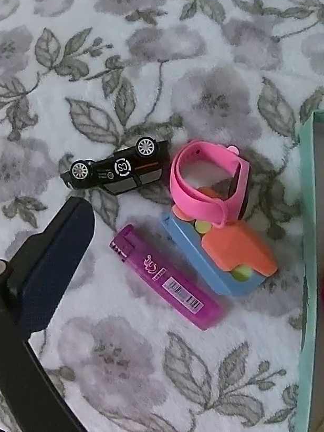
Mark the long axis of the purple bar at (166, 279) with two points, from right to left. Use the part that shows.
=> (216, 322) and (118, 232)
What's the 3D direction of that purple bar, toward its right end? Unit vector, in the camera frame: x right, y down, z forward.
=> [0.70, 0.69, -0.19]
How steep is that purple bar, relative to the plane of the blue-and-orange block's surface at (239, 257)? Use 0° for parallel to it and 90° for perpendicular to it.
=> 2 degrees
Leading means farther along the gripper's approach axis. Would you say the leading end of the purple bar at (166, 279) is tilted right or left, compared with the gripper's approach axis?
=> left
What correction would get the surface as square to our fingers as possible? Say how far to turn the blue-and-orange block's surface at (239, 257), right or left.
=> turn it left by 4 degrees
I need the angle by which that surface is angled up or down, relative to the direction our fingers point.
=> up by 41 degrees
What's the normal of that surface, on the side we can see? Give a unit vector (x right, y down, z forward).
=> [-0.11, -0.11, -0.99]
